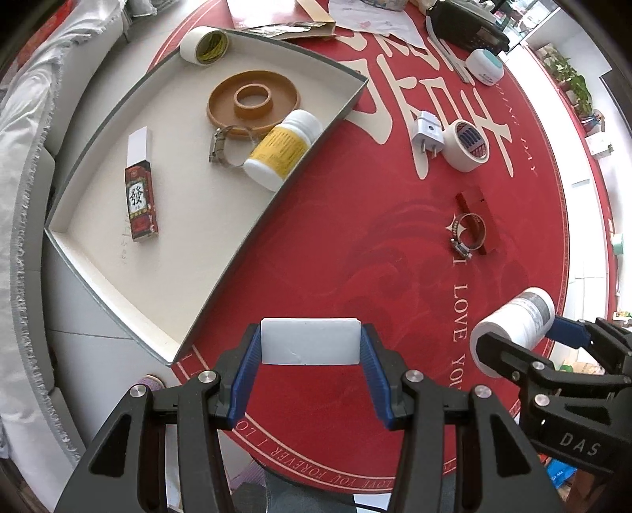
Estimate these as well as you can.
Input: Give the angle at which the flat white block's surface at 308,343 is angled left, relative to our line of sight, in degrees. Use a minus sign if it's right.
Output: 3
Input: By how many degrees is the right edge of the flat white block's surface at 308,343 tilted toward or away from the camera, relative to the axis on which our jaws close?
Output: 3 deg toward the camera
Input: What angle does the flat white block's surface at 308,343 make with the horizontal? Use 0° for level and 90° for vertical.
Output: 9 deg
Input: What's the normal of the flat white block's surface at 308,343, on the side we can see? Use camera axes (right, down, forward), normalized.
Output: x=-0.02, y=-0.11, z=-0.99
